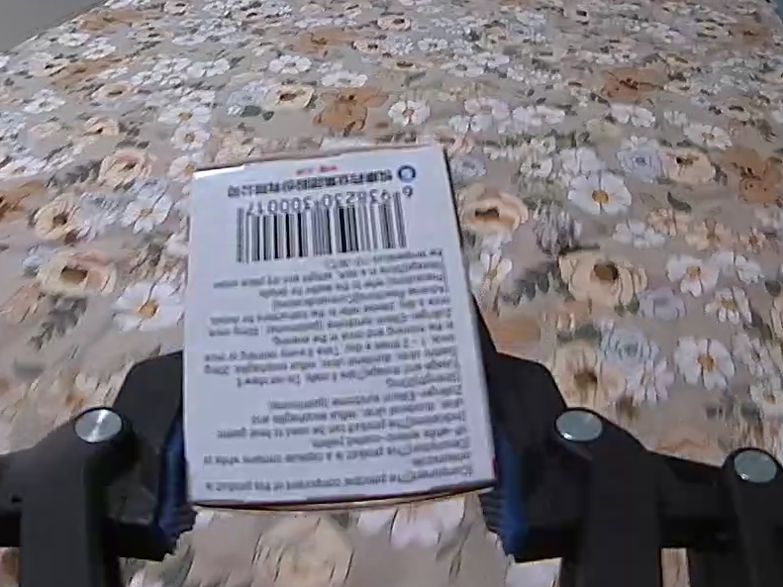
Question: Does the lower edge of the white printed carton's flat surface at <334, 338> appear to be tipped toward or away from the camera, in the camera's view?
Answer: Toward

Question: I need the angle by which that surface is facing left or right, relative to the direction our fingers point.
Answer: Left by 4°

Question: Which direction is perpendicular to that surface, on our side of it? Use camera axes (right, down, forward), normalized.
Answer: x=0.02, y=-0.30, z=-0.95

